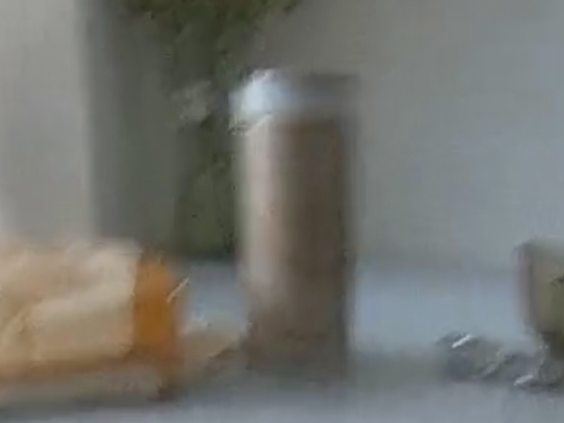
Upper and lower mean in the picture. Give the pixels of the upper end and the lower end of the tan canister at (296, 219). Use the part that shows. (295, 69) and (293, 370)
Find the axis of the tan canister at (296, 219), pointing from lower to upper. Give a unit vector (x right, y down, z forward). (0.01, -1.00, -0.08)
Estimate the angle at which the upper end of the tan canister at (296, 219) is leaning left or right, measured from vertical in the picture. 0°
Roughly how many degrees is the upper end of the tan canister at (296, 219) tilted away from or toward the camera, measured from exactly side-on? 5° toward the camera
